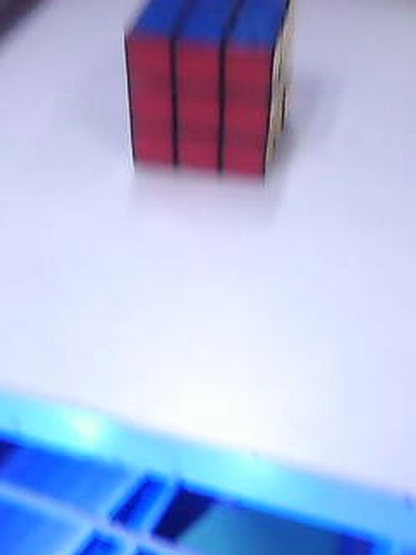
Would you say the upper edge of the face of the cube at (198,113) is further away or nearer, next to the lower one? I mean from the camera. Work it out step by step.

Normal (right, down, forward): (-0.20, 0.63, -0.75)
Result: nearer

